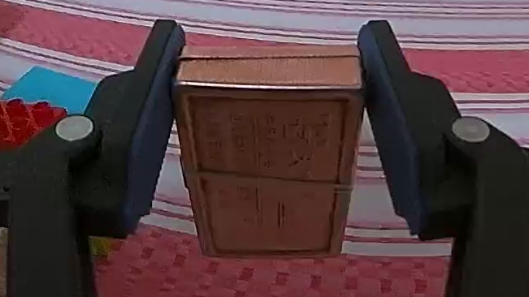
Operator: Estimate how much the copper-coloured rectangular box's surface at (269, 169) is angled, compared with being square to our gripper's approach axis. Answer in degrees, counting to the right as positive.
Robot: 2
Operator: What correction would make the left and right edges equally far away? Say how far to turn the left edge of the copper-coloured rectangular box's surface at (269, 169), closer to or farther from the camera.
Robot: turn it farther from the camera by 3°
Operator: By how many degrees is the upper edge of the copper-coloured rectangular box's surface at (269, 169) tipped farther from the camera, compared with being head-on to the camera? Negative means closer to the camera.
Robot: -45
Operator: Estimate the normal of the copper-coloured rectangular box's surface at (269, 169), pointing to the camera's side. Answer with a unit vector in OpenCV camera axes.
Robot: (0.03, 0.68, -0.74)
